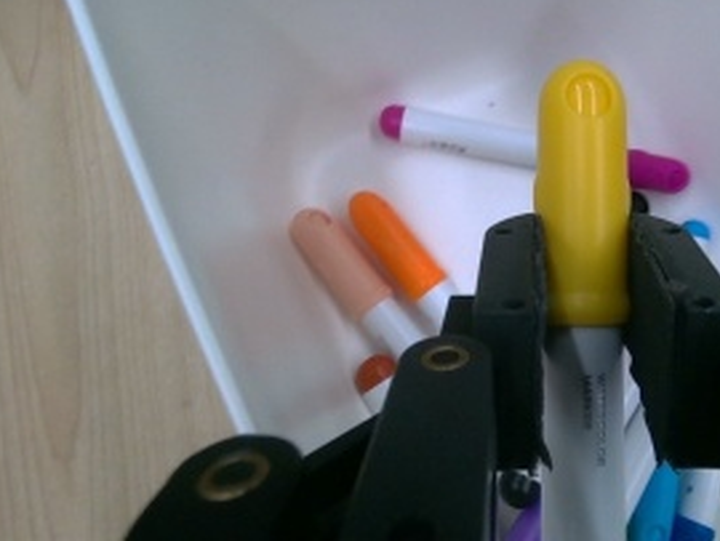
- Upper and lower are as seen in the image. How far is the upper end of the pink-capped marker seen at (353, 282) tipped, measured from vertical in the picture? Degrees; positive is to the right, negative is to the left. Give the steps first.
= Ends: upper (297, 213); lower (408, 349)
Result: -39
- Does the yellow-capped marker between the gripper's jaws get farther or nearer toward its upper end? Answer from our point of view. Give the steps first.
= Ends: upper (593, 62); lower (583, 327)
Axis, lower to upper (right, down, forward): [0.12, -0.98, 0.15]
Result: farther
